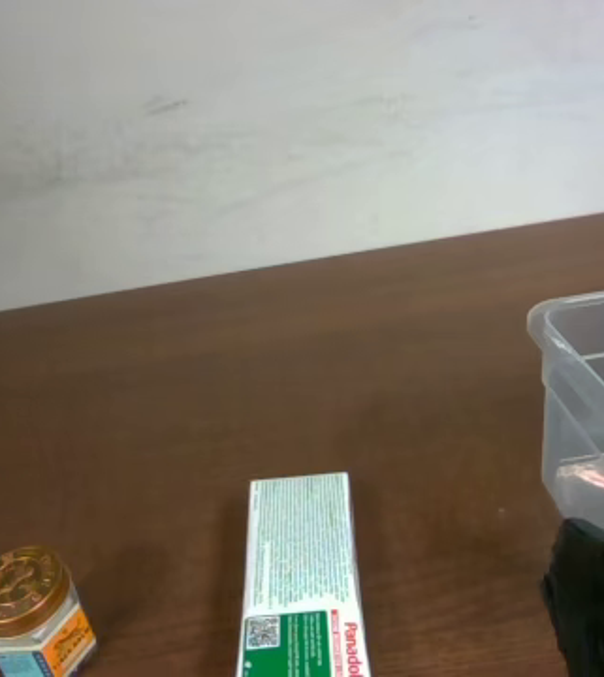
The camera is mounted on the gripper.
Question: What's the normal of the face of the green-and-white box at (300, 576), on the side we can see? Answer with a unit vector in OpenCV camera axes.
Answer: [-0.16, -0.87, -0.47]

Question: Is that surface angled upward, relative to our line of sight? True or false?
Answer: True

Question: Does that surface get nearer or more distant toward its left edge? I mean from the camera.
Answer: More distant

